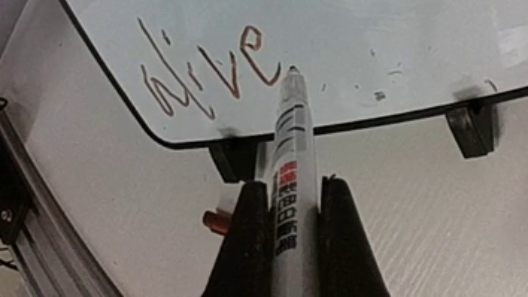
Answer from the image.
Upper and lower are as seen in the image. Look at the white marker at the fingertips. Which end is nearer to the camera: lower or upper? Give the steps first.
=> Ends: upper x=295, y=67; lower x=295, y=296
Axis, lower to upper (right, down, forward): [0.06, -0.45, 0.89]
Result: Lower
